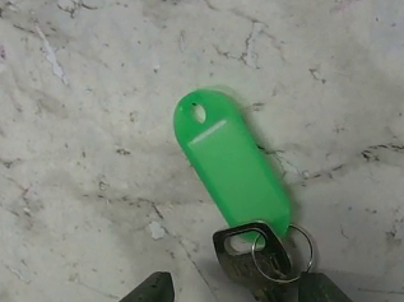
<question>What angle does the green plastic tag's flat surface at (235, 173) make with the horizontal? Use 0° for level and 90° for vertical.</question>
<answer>4°</answer>
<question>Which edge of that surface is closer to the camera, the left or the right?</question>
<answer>right</answer>
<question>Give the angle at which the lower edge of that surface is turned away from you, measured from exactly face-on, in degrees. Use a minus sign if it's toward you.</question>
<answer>14</answer>
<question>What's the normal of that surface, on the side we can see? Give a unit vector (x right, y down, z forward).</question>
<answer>[-0.36, 0.19, -0.91]</answer>
